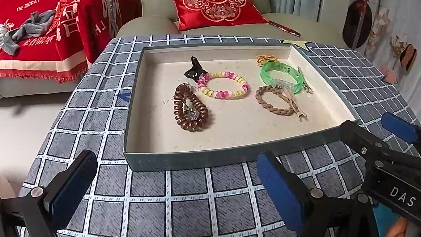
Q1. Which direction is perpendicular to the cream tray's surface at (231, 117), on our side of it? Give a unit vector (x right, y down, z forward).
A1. x=0.08, y=-0.68, z=-0.73

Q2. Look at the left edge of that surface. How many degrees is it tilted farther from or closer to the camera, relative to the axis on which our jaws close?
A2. 3° farther

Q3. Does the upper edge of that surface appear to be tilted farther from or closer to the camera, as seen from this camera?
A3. farther

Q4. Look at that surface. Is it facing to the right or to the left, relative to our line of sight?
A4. right

